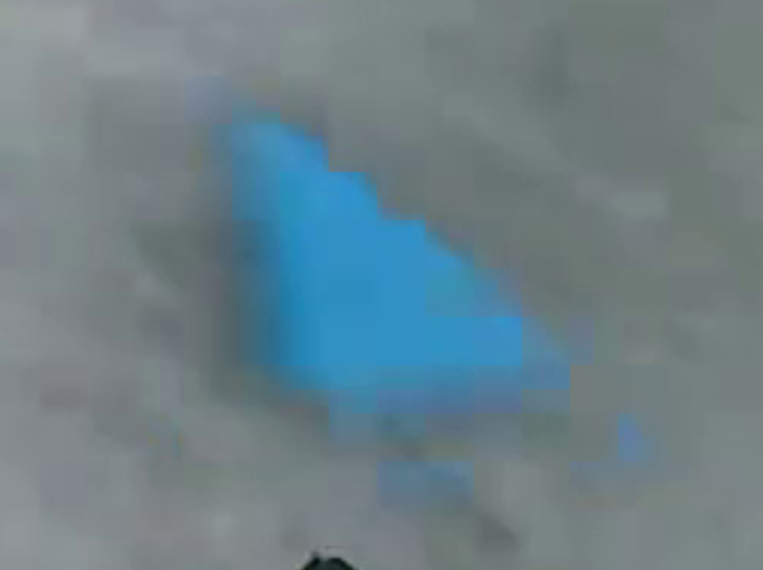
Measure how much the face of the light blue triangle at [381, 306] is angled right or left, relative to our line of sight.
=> 22° right
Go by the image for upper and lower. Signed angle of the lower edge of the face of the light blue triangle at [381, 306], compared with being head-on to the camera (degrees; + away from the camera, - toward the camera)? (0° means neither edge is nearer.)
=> 18
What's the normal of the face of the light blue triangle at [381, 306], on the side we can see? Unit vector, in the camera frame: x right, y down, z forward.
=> x=0.36, y=0.27, z=-0.89
